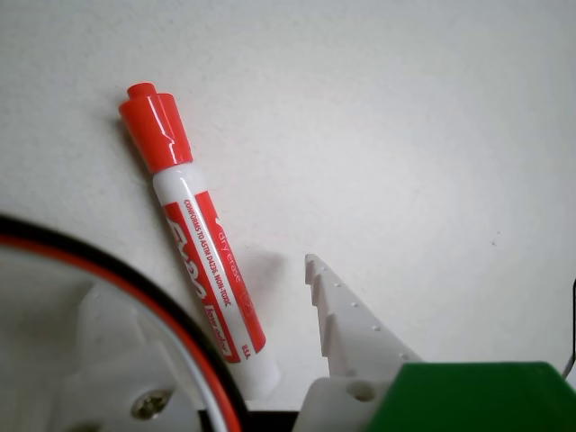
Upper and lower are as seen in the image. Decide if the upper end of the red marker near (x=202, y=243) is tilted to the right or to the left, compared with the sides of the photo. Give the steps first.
Ends: upper (x=139, y=83); lower (x=262, y=398)
Result: Left
